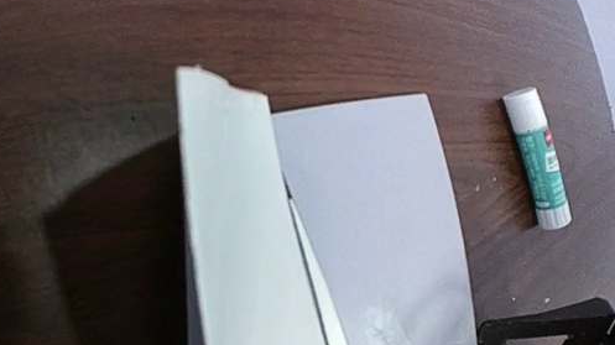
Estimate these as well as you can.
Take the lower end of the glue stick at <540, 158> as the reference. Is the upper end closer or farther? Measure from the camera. Closer
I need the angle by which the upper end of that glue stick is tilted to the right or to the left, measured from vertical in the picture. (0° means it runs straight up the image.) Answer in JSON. {"direction": "left", "degrees": 15}
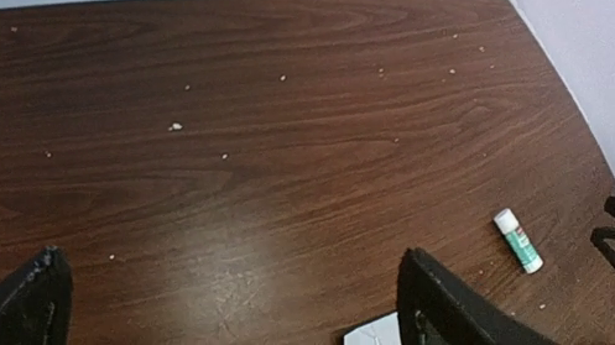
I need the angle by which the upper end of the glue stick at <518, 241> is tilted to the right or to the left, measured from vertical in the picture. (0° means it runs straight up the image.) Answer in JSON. {"direction": "left", "degrees": 31}
